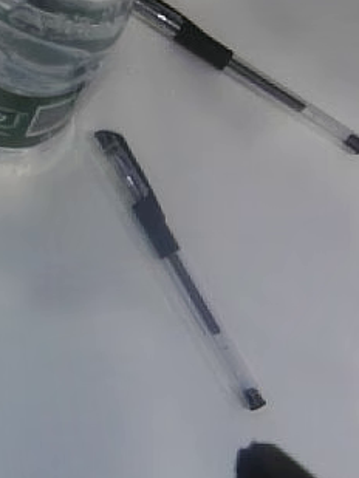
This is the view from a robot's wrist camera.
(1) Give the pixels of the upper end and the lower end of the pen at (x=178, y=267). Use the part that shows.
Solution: (x=103, y=128) and (x=256, y=409)
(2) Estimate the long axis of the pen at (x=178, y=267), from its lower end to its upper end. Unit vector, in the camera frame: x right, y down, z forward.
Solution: (-0.47, -0.88, 0.00)
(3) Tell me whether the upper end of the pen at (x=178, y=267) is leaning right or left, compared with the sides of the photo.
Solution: Left.
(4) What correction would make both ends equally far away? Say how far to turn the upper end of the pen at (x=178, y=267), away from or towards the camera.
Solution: Turn it away from the camera by 2°.
